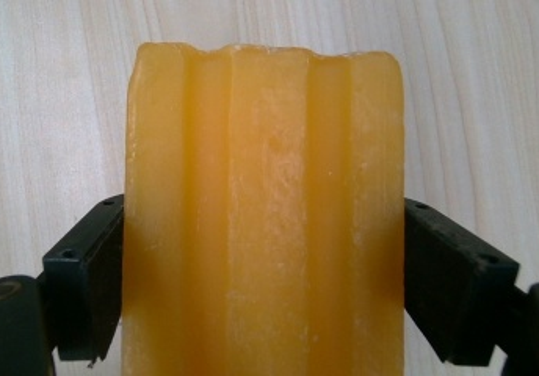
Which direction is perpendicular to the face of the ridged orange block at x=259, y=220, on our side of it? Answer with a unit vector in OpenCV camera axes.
x=0.11, y=-0.04, z=-0.99
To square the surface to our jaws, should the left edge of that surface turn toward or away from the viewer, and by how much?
turn it 2 degrees toward the viewer
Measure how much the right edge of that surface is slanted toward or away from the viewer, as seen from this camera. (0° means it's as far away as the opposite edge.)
4 degrees away
